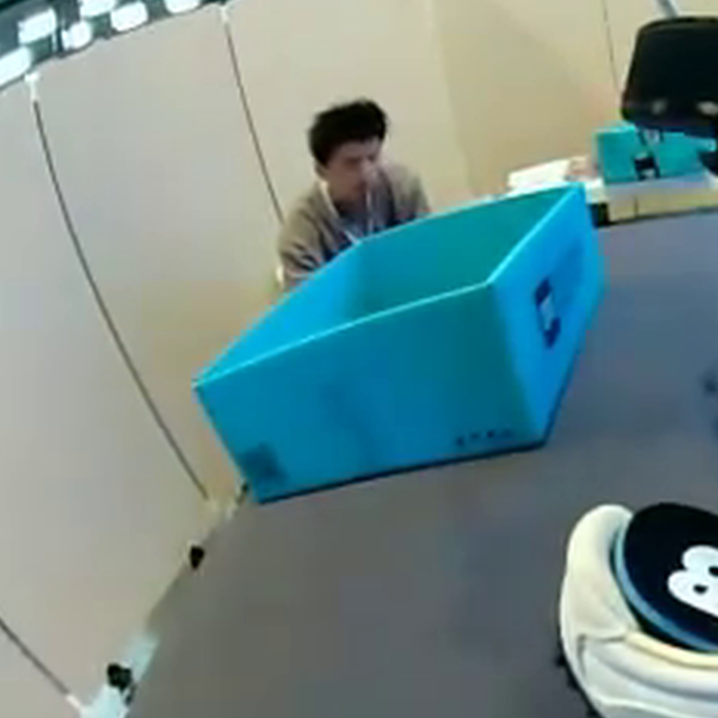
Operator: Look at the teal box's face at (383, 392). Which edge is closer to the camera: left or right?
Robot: right
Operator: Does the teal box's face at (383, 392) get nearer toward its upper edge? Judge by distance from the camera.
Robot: yep
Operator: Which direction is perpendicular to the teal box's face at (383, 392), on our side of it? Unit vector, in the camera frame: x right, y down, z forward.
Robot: [-0.38, 0.48, -0.79]
